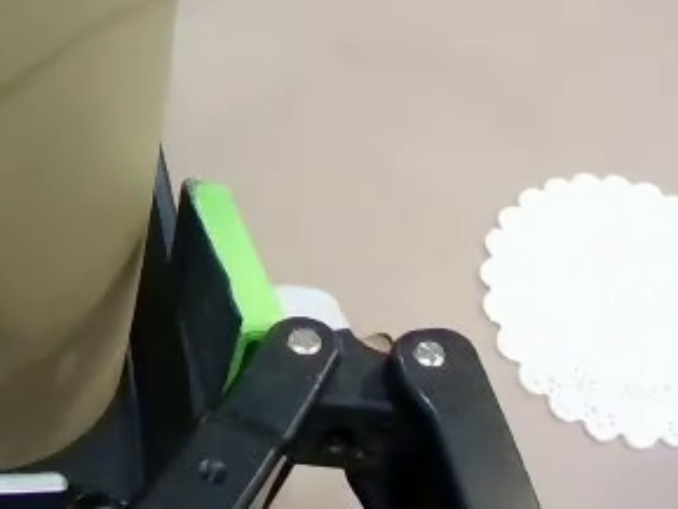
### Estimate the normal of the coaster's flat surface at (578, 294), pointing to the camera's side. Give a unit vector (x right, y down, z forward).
x=0.19, y=-0.65, z=-0.74

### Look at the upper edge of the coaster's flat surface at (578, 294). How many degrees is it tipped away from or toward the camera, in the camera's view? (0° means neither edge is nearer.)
42 degrees away from the camera

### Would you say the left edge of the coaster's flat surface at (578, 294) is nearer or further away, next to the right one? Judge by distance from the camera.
nearer

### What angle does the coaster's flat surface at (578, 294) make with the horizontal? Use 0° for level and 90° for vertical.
1 degree

